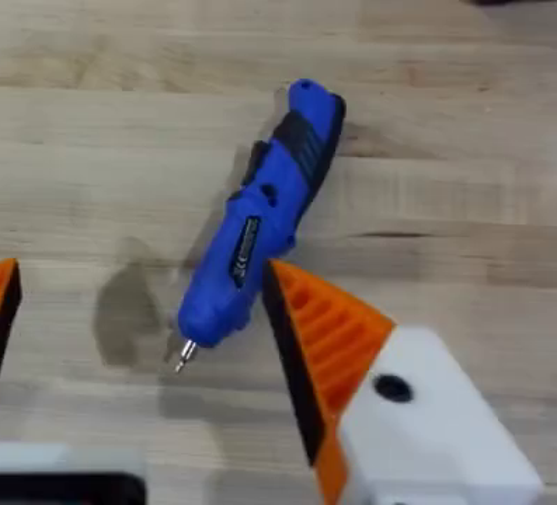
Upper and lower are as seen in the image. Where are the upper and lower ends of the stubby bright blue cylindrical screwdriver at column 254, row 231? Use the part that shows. column 333, row 90 and column 180, row 361
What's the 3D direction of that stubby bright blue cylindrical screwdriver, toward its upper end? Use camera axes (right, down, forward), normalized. (0.47, -0.86, 0.19)
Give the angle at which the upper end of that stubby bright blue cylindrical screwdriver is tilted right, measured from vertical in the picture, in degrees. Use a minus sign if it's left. 30
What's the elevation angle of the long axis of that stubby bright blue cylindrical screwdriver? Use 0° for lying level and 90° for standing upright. 3 degrees
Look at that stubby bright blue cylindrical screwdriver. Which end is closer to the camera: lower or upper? lower
